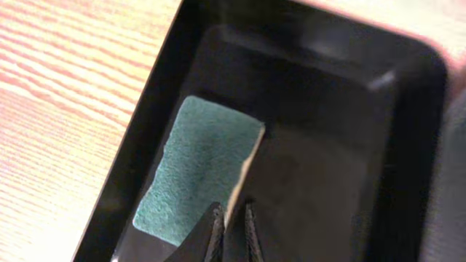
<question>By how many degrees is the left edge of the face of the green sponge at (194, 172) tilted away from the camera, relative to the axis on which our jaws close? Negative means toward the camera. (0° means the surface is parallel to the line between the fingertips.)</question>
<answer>-3</answer>
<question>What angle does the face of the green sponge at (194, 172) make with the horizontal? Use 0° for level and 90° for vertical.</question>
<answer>2 degrees</answer>
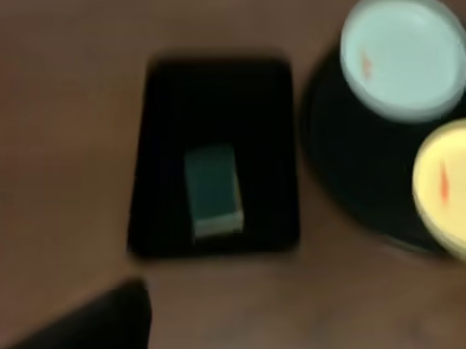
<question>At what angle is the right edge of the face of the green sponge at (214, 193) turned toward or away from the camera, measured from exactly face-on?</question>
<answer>11 degrees toward</answer>
